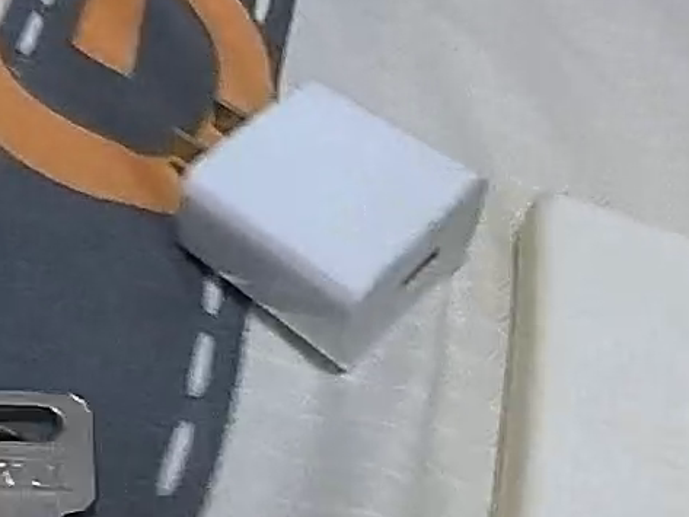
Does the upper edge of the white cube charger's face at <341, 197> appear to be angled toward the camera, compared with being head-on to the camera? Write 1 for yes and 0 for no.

0

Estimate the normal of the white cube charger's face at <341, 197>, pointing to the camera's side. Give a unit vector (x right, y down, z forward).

(0.13, -0.63, -0.77)

